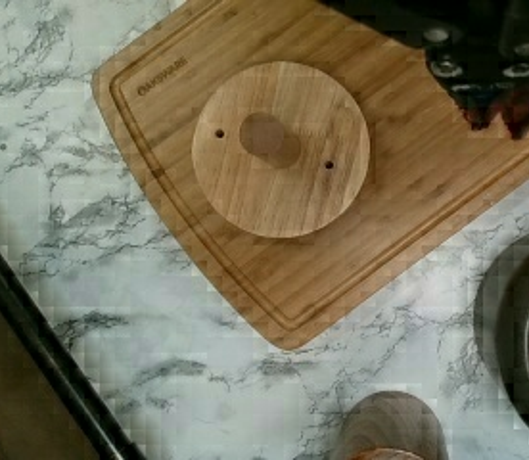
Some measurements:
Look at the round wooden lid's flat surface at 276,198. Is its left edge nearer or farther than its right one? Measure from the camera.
farther
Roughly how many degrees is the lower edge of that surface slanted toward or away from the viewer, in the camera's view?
5 deg toward the viewer
